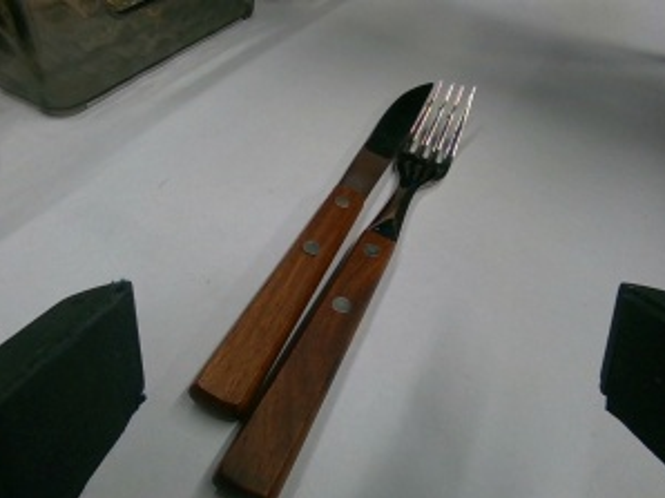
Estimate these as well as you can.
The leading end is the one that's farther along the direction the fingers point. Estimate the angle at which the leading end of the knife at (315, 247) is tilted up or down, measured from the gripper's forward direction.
Up by 27 degrees
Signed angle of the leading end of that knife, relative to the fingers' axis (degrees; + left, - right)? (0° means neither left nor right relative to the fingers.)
-25
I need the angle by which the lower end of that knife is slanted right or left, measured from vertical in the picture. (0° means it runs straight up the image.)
Left by 33 degrees
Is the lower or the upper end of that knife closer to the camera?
Lower
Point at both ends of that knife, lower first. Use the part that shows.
(209, 410) and (423, 80)
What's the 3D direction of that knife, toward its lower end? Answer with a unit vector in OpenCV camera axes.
(-0.38, 0.62, -0.69)
